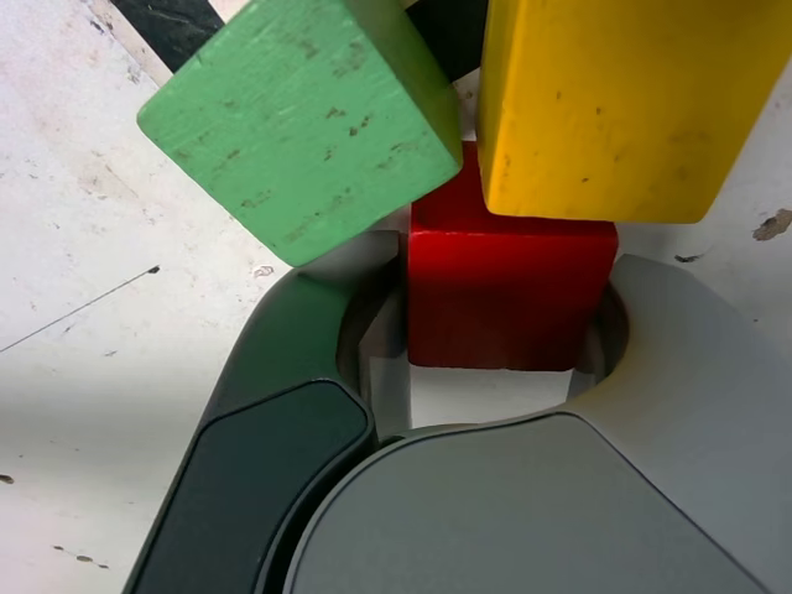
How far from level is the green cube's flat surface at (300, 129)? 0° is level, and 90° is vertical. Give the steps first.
Normal (right, down, forward): [-0.04, 0.68, -0.73]
Up: [-0.04, 0.68, -0.73]
Result: 1°.
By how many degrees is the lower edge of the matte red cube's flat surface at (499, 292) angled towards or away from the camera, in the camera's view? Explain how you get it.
Normal (right, down, forward): [-0.08, 0.59, -0.80]
Result: 36° away.
